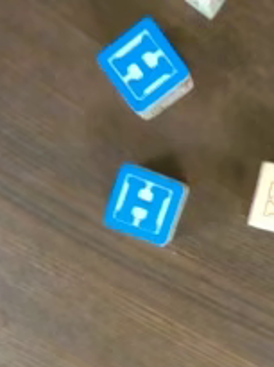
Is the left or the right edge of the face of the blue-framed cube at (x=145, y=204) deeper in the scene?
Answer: Left
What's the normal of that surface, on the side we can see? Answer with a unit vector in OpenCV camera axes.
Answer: (-0.18, -0.01, -0.98)
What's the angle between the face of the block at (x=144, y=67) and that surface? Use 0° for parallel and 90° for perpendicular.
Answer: 0 deg
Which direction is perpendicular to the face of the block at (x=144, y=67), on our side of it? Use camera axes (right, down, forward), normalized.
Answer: (-0.18, -0.01, -0.98)
